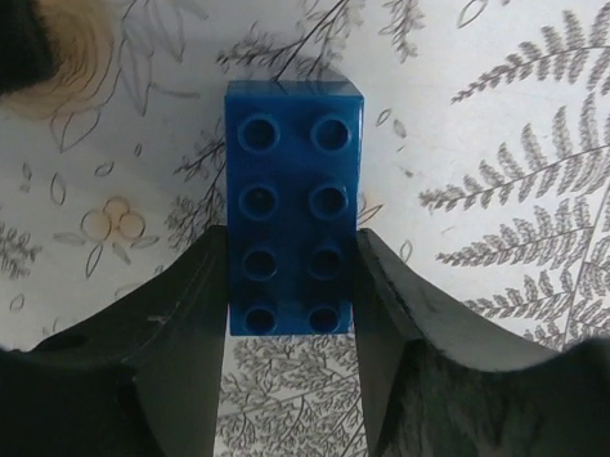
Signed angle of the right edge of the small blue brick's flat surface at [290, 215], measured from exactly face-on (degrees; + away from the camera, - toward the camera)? 2
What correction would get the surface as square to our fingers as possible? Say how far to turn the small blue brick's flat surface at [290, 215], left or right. Turn it left by 3 deg
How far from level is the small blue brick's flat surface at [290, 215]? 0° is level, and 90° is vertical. 2 deg
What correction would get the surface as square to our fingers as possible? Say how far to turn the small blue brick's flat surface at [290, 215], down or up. Turn it down by 32 deg
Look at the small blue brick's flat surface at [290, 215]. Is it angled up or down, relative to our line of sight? Down
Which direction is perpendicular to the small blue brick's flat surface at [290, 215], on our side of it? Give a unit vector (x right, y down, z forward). (0.06, 0.40, -0.91)
